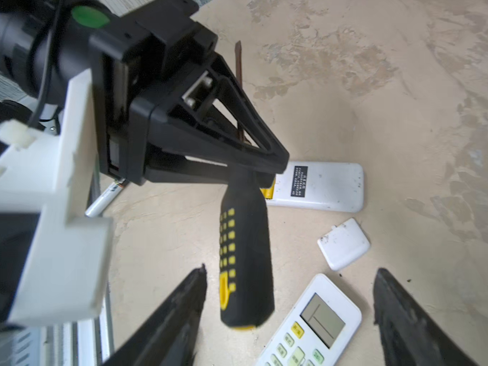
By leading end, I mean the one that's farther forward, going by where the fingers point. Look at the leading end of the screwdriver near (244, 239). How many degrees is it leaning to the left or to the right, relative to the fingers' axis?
8° left
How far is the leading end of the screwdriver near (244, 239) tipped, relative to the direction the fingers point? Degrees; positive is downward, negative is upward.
-34
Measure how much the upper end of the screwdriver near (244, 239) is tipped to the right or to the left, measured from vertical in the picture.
2° left
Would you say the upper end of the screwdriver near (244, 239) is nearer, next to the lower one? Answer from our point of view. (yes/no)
No
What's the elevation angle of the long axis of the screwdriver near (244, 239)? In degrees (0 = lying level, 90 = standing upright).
1°
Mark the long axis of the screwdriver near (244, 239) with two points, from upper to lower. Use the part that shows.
(241, 164) and (247, 328)
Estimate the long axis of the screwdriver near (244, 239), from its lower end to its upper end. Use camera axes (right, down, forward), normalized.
x=-0.05, y=-0.92, z=0.38
